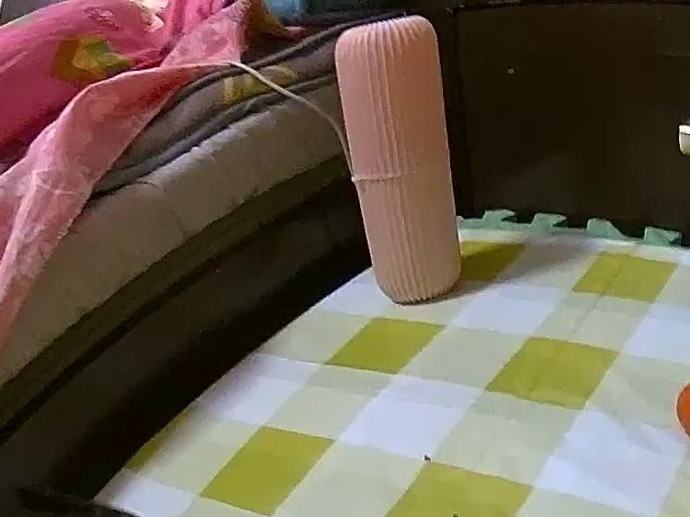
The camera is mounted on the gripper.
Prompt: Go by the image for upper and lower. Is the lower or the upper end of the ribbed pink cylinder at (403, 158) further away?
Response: lower

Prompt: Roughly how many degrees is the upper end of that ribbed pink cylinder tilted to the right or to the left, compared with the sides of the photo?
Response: left by 7 deg

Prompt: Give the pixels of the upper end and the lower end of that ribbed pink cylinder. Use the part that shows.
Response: (388, 19) and (424, 300)

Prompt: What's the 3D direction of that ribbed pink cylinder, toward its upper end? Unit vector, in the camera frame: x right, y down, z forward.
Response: x=-0.23, y=-0.91, z=-0.35

